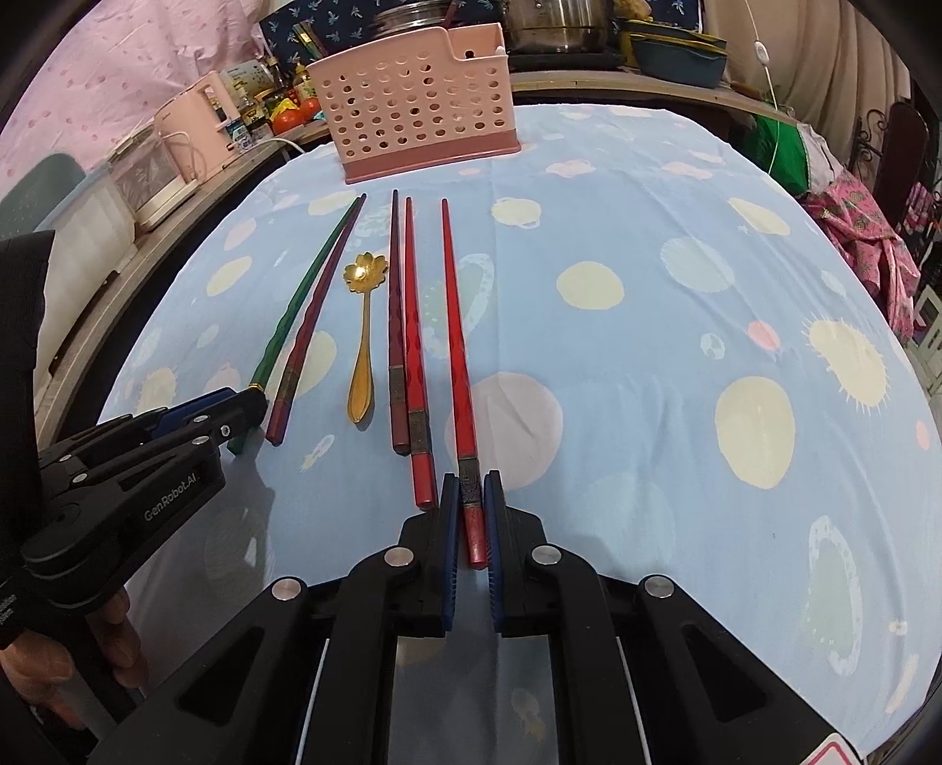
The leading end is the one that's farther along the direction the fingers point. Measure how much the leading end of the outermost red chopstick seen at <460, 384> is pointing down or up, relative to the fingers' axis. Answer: 41° up
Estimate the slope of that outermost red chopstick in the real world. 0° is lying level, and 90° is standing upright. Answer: 1°
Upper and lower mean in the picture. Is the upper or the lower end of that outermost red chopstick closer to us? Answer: Lower
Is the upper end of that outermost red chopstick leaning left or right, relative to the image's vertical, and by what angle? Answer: 5° left
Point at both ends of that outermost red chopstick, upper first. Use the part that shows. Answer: <444, 198> and <479, 569>
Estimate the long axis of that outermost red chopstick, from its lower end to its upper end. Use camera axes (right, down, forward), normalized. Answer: (-0.09, -0.80, 0.59)
